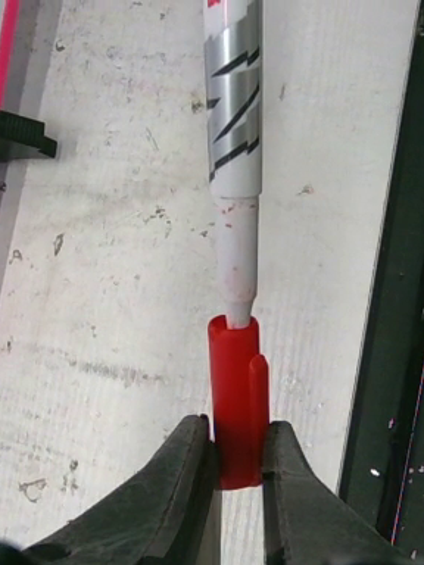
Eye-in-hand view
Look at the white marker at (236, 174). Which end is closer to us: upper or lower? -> the upper end
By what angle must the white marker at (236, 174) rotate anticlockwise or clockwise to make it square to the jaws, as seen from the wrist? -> 0°
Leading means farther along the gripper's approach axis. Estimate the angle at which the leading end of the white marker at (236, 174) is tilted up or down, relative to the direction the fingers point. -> up by 72°
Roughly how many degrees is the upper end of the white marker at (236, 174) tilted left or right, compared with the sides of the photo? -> left by 1°
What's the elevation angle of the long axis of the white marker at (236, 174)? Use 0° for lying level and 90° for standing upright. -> 35°
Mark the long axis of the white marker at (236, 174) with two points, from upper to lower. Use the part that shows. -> (231, 0) and (239, 327)
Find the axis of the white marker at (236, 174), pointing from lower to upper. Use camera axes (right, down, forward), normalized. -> (-0.04, -0.90, -0.43)
